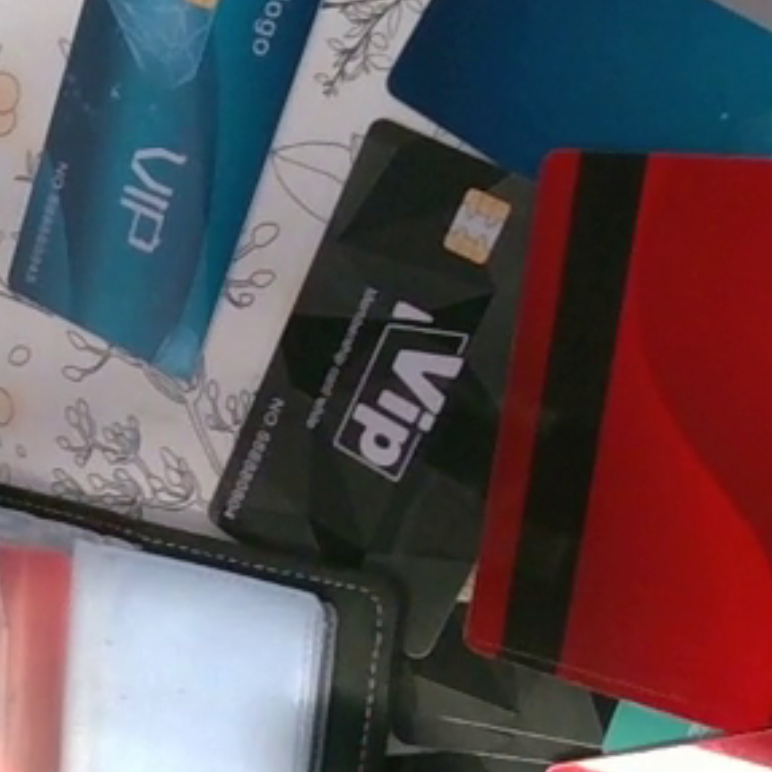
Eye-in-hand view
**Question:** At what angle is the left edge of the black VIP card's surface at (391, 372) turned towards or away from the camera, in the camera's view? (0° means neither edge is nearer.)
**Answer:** 24° away

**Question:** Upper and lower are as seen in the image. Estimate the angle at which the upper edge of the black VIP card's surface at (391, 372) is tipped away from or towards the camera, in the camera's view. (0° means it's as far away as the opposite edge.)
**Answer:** 2° towards

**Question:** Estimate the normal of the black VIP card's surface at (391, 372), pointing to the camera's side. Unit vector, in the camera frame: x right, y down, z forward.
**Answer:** (-0.41, 0.04, -0.91)

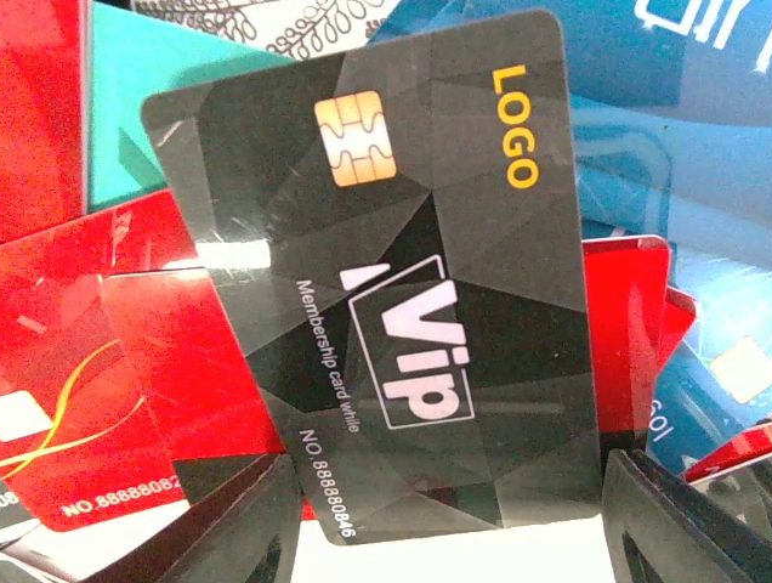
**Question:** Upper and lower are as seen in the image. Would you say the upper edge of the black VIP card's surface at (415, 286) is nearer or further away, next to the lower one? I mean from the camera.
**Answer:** nearer

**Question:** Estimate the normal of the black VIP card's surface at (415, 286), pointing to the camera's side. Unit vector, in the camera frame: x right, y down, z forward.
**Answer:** (-0.11, 0.38, -0.92)

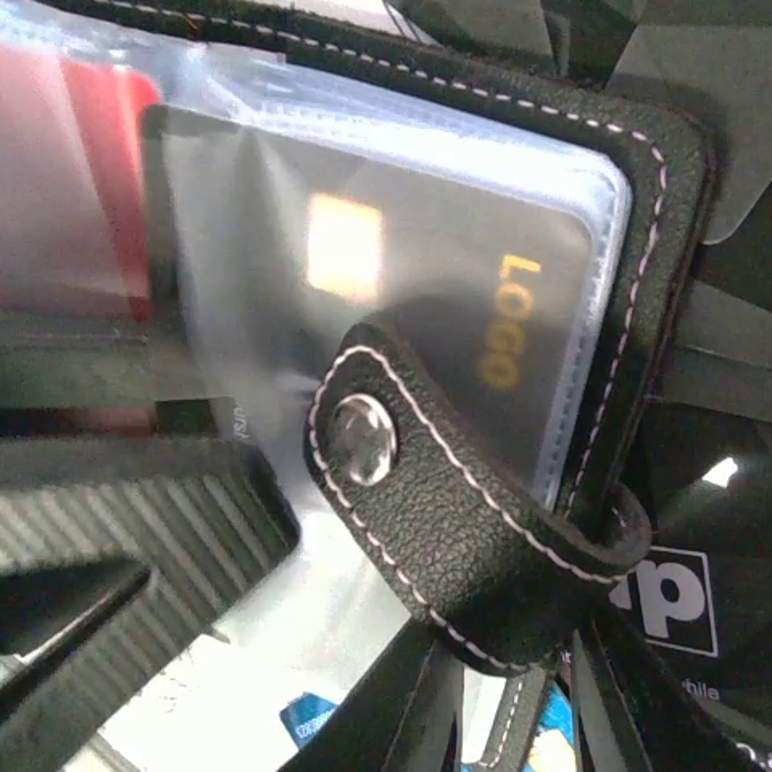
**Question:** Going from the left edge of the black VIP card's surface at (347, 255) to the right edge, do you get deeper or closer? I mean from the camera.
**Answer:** closer

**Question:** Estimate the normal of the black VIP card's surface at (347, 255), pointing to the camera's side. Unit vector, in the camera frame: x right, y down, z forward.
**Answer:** (-0.65, 0.31, -0.70)

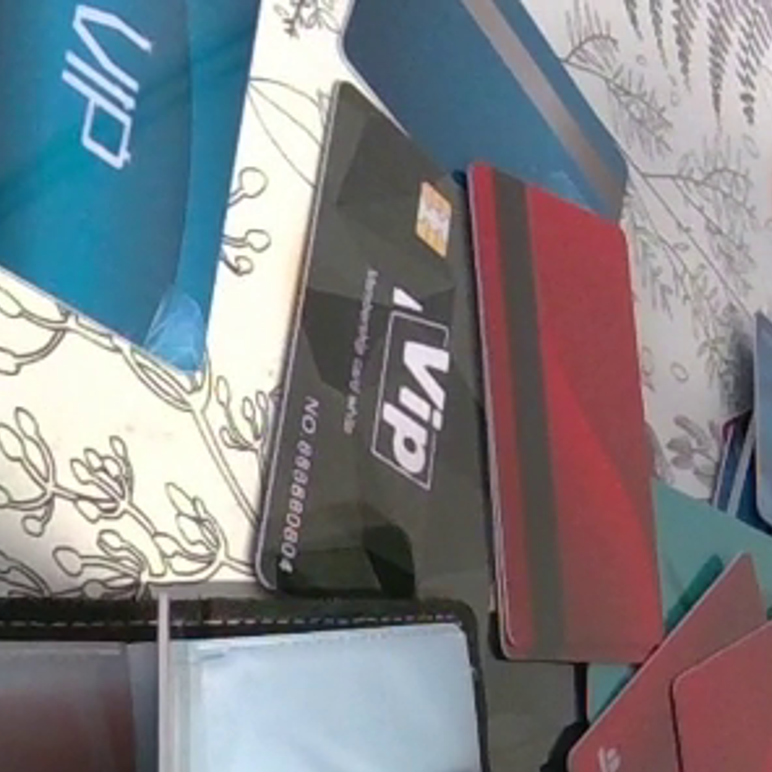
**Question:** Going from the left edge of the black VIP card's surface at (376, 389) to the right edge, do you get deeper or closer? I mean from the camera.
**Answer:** deeper

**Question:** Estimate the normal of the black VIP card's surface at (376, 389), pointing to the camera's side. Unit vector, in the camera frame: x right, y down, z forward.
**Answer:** (0.78, -0.24, -0.58)

